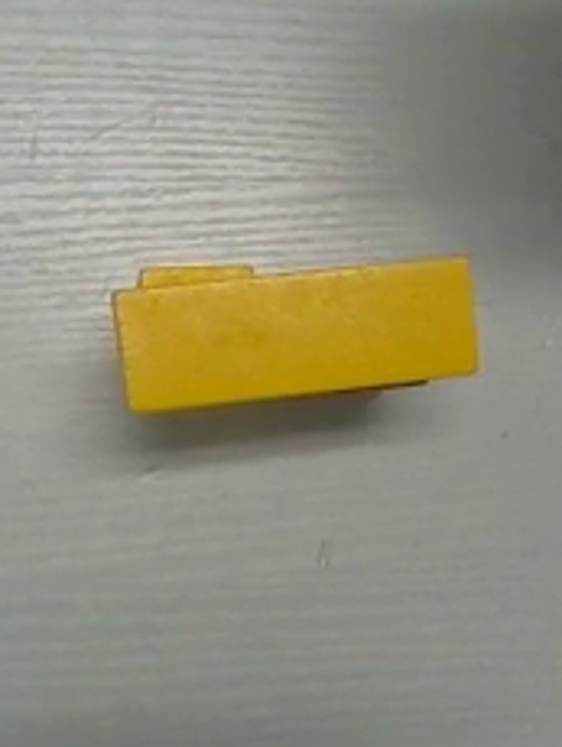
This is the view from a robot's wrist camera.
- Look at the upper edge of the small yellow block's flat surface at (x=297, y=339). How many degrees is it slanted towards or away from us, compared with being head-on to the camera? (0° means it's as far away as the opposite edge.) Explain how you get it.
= Normal (right, down, forward): [0.14, -0.09, -0.99]
Result: 7 deg away from us
